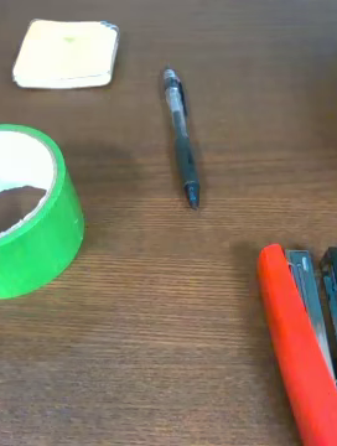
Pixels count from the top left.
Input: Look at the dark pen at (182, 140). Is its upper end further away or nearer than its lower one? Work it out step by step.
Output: Ends: upper (170, 66); lower (194, 209)
Axis, lower to upper (right, down, forward): x=-0.09, y=-0.81, z=0.58
Result: further away
